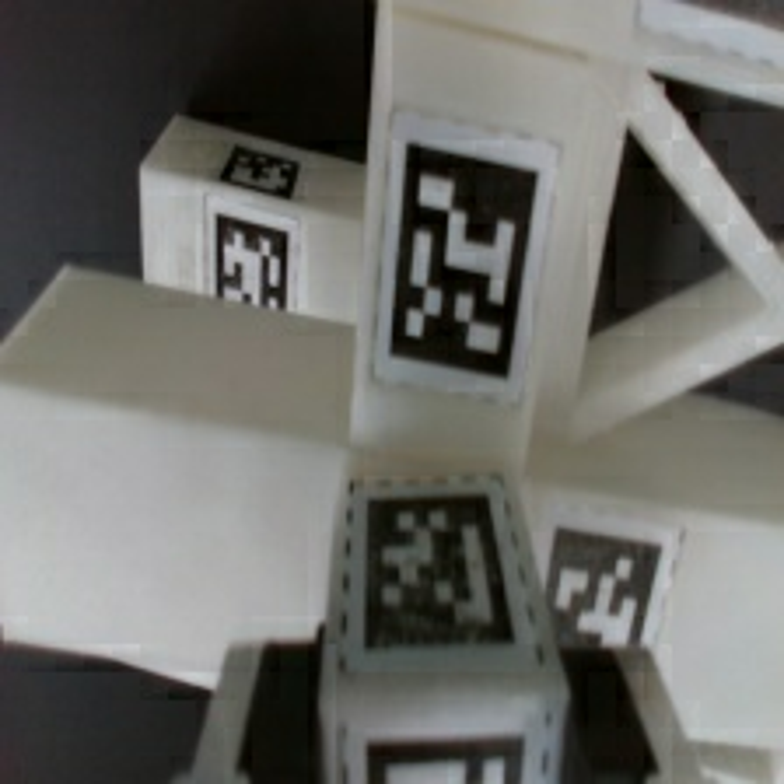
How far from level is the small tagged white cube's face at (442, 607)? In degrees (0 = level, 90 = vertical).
89°
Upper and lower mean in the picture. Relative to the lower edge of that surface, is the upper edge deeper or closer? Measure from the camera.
Deeper
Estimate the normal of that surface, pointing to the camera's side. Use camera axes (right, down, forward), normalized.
[0.03, -0.88, -0.47]
